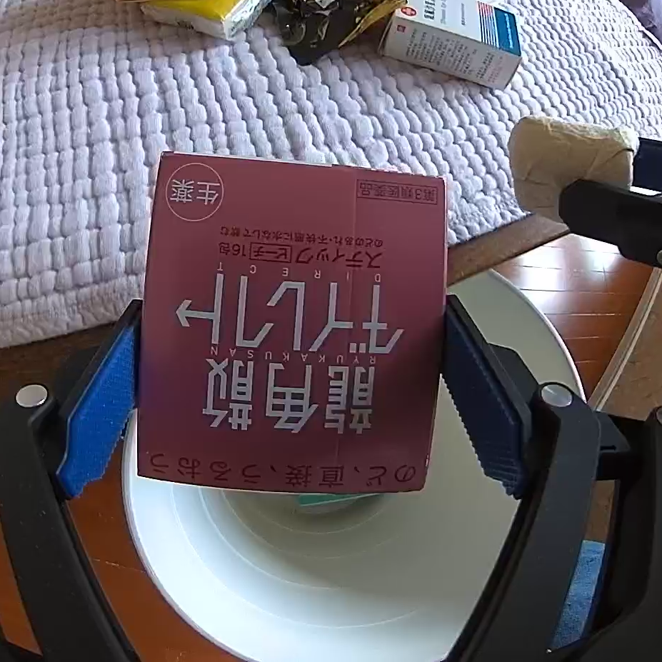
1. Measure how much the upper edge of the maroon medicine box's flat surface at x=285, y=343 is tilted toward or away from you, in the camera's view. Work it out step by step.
Normal (right, down, forward): (0.16, 0.10, -0.98)
Result: 7 deg toward.
